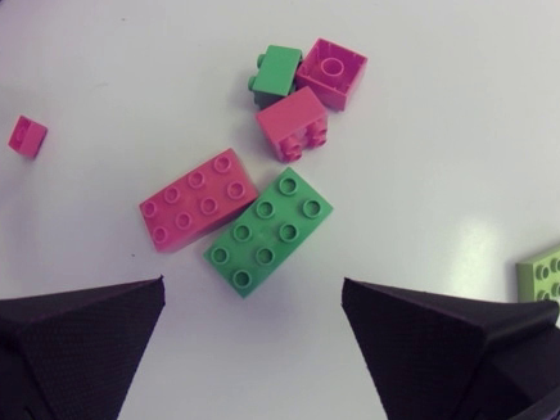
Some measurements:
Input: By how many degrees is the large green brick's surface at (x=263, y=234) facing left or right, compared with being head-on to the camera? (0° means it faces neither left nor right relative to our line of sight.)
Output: 9 degrees left
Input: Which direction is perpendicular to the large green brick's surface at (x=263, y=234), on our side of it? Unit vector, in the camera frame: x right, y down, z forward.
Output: (-0.10, -0.13, -0.99)
